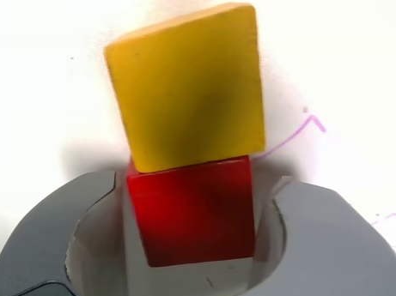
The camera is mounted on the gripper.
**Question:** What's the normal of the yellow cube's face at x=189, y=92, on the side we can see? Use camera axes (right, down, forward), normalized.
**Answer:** (0.07, 0.36, -0.93)

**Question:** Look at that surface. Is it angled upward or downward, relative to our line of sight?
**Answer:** down

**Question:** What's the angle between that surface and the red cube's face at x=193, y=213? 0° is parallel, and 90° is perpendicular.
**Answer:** 4°

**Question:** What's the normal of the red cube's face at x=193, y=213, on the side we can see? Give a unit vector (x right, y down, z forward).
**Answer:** (0.07, 0.30, -0.95)

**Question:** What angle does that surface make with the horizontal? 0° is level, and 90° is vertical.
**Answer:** 4°

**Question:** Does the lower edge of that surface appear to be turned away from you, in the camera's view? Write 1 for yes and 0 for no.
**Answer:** 1

